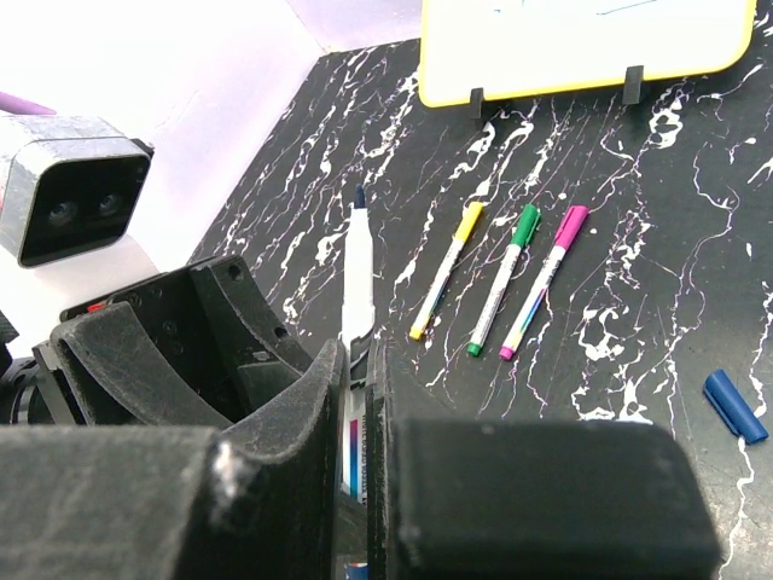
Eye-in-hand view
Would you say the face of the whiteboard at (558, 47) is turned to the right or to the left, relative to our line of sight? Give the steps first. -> Normal (right, down, forward): (-0.61, 0.02, -0.79)
Result: Left.
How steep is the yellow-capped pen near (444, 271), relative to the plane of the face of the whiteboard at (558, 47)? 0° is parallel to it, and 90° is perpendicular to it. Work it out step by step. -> Ends: upper (477, 201); lower (413, 339)
Axis, lower to upper (right, down, forward): (0.43, -0.86, 0.27)
Other normal: (-0.61, 0.02, -0.79)
Result: 29°.
